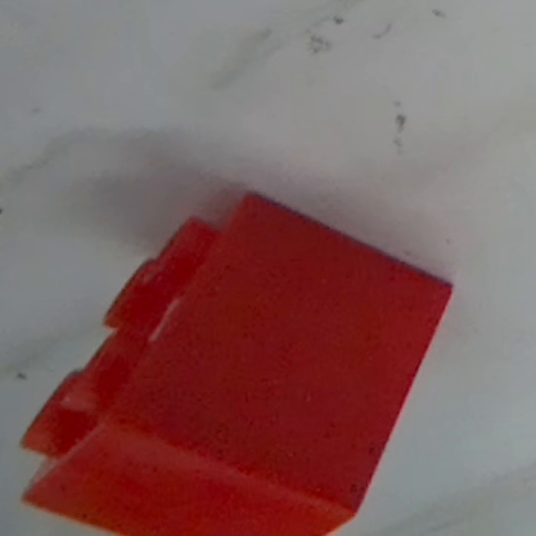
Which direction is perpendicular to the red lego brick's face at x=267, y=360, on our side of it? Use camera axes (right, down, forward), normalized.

(0.28, -0.22, -0.93)

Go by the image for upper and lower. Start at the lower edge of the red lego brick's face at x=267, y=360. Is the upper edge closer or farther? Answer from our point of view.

farther

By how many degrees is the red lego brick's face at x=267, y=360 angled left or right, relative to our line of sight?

17° right

